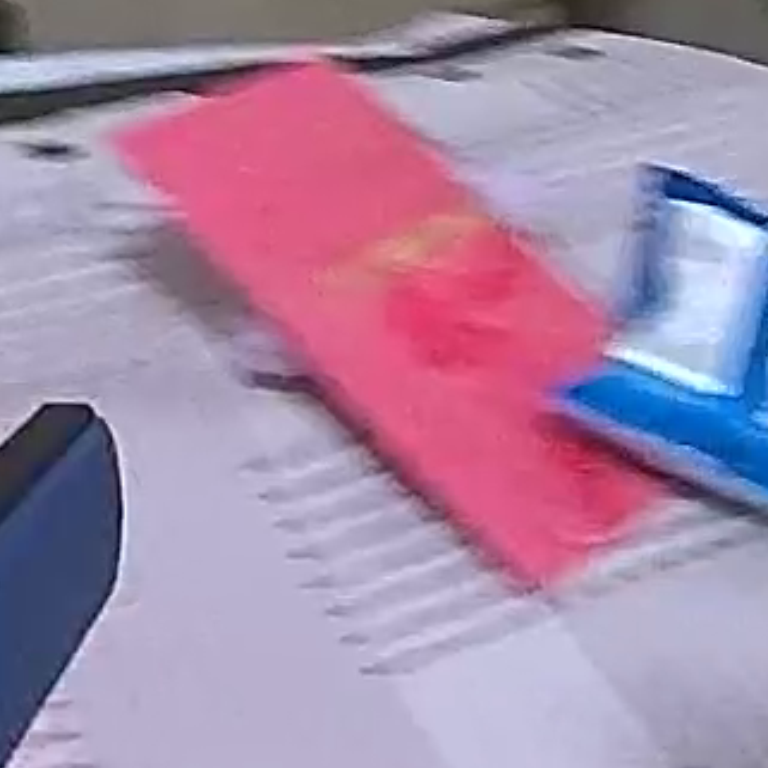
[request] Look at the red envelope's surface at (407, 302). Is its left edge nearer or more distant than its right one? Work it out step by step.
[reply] Normal (right, down, forward): [0.30, -0.59, -0.75]
Result: Nearer.
